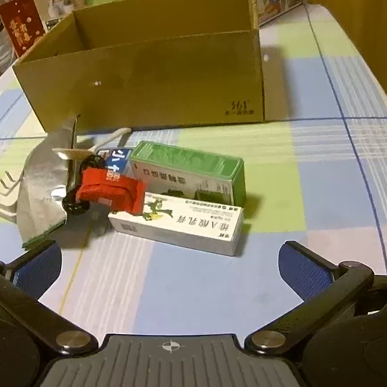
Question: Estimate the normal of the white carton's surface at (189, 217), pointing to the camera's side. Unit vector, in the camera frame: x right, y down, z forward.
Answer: (-0.16, -0.64, -0.75)

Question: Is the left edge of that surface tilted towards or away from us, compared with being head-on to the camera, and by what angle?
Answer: 12° away

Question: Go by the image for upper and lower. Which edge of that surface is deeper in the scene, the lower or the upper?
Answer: Upper

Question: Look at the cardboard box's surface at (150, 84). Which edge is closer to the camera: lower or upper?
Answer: Upper

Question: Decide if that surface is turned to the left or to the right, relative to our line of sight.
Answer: Left

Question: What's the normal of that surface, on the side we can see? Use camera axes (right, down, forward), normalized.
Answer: (-0.13, 0.78, -0.62)

